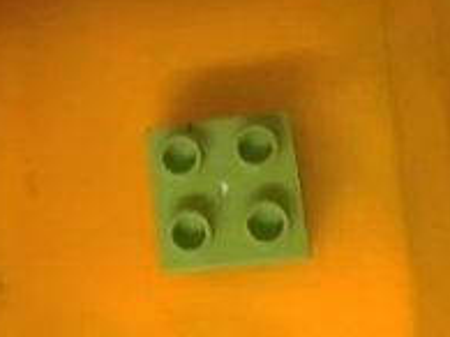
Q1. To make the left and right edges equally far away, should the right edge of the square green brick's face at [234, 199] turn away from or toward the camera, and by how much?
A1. Turn it away from the camera by 4 deg.

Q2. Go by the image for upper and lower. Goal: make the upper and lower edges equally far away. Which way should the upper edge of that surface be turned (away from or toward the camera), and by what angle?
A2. Turn it toward the camera by 2 deg.

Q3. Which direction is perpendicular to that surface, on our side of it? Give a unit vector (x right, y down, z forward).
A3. x=-0.08, y=-0.08, z=-0.99

